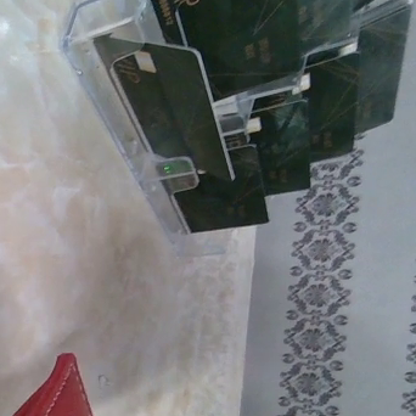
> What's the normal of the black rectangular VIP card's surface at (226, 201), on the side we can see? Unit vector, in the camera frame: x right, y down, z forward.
(0.07, 0.84, -0.54)
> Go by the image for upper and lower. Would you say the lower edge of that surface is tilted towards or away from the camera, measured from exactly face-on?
Away
